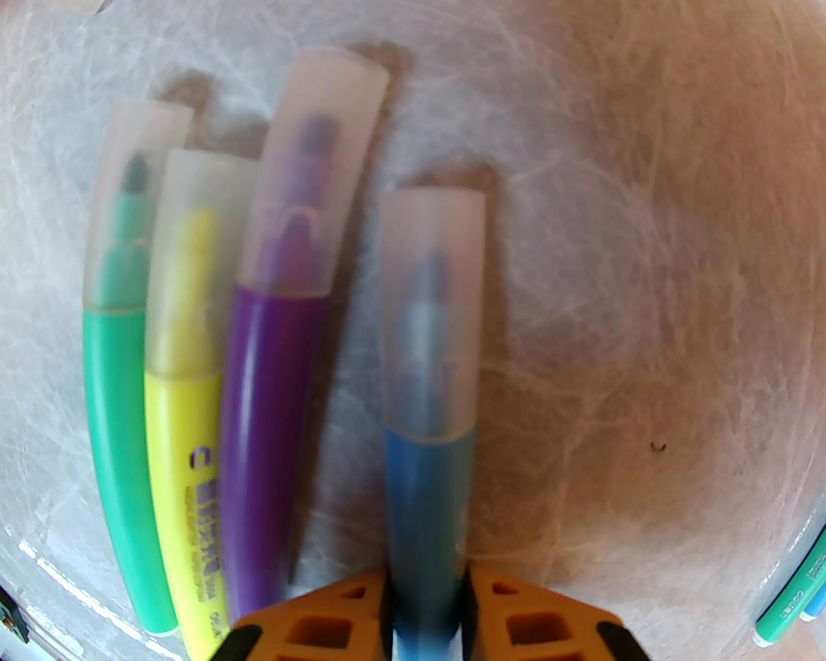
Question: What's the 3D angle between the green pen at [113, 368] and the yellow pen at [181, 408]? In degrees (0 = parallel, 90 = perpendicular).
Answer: 1°.

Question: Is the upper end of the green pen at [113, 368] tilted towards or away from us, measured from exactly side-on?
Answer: Towards us.

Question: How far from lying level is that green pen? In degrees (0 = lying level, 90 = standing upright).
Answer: 3°.

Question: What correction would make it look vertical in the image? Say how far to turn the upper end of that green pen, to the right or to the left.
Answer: Turn it 1° to the right.

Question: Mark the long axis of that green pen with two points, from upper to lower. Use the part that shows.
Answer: [149, 101] and [160, 634]

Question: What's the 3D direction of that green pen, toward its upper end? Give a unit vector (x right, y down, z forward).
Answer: [0.21, -0.96, -0.20]

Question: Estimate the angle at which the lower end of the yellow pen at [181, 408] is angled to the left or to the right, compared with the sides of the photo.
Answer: 0°.

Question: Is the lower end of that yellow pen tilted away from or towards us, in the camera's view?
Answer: Away from us.

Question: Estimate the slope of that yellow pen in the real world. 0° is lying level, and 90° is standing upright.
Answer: 2°.

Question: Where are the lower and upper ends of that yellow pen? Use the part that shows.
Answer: [213, 660] and [210, 153]

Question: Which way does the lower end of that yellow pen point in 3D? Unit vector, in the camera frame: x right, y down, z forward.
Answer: [-0.21, 0.95, 0.21]

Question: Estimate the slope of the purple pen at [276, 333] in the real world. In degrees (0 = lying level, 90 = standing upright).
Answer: 4°.

